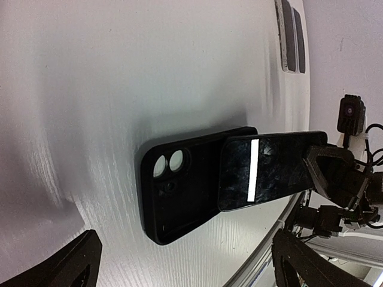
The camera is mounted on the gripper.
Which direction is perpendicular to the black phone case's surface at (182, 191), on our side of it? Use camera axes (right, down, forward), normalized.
x=0.72, y=0.13, z=-0.68
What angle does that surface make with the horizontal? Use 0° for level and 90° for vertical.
2°
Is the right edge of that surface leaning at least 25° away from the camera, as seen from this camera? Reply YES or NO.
YES
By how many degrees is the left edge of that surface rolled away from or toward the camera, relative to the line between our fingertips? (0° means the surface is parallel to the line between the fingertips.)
45° toward the camera
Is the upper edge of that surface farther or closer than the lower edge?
Closer
